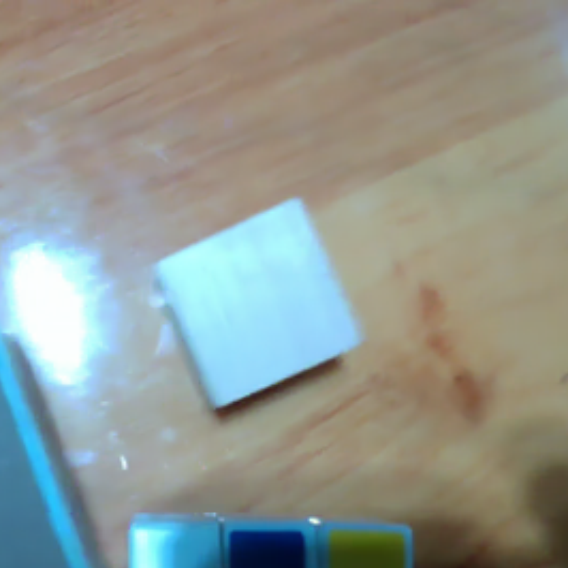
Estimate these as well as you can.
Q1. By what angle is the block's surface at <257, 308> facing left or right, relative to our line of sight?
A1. 7° right

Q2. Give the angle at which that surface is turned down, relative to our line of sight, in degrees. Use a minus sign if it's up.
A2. -6

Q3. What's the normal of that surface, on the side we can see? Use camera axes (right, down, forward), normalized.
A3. [0.15, -0.12, -0.98]

